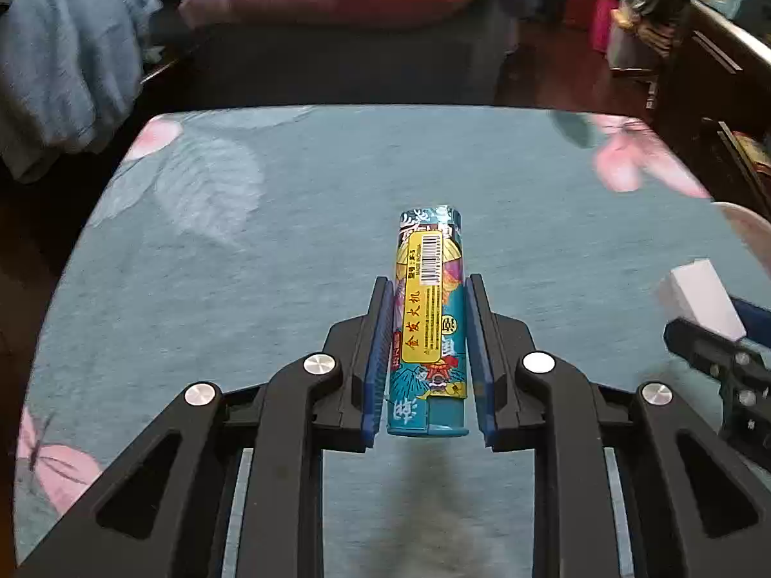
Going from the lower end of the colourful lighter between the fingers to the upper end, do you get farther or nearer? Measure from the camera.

Farther

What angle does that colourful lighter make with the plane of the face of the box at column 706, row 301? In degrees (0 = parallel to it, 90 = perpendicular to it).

1 degree

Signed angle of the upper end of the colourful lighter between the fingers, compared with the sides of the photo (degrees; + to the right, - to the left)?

0

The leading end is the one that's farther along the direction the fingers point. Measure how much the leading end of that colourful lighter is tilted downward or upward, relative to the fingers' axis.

Upward by 30 degrees

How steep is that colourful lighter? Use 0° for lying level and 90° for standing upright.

5 degrees

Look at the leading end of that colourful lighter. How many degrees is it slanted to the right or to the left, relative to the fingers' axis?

To the right by 1 degree

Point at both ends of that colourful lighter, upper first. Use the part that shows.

column 428, row 205 and column 428, row 437

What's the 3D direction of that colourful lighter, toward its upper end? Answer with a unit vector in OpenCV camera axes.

(0.07, -0.87, 0.50)

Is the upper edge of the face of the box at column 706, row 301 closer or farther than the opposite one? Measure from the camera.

Farther

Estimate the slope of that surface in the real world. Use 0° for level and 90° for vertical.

6 degrees

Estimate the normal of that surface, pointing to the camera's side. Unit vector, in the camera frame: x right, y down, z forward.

(0.01, -0.48, -0.88)

